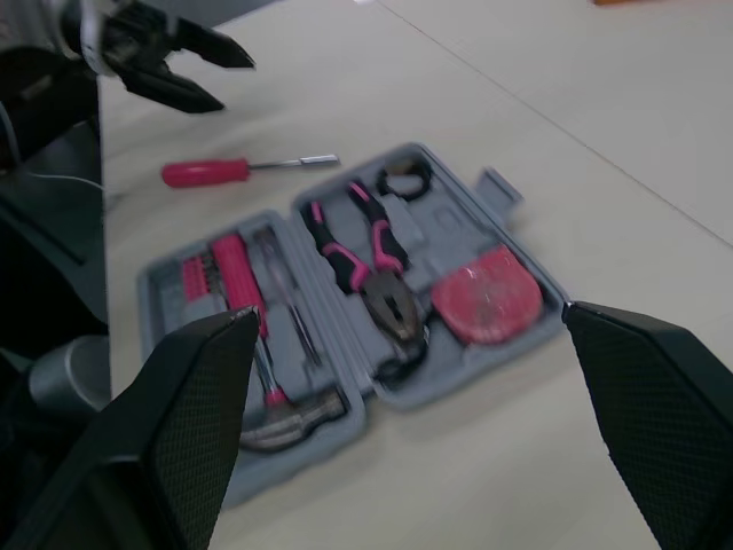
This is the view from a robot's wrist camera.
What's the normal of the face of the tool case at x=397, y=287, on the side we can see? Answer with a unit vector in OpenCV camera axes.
(-0.26, -0.66, -0.70)
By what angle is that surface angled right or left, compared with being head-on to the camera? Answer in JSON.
{"direction": "left", "degrees": 16}
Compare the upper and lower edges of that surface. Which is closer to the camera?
lower
